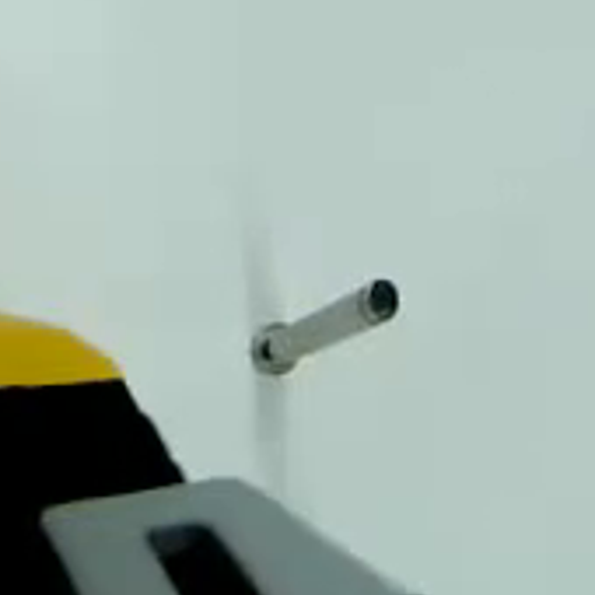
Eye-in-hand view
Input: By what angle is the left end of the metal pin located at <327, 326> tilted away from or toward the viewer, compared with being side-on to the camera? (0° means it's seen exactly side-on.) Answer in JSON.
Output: {"direction": "away", "degrees": 55}
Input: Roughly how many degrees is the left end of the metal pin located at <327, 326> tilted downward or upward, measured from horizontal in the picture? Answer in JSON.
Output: {"direction": "down", "degrees": 25}
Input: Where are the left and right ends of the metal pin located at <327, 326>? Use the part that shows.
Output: <254, 357> and <398, 291>
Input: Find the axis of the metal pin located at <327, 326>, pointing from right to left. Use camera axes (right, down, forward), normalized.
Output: (-0.51, 0.25, 0.82)
